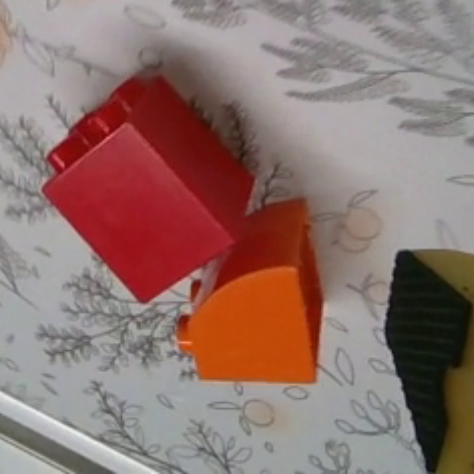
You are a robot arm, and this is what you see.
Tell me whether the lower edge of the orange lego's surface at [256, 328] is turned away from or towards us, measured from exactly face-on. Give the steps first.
Normal (right, down, forward): x=-0.16, y=0.51, z=-0.85
Result: away
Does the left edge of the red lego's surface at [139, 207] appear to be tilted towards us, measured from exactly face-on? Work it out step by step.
Normal (right, down, forward): x=-0.16, y=0.51, z=-0.84
Result: no
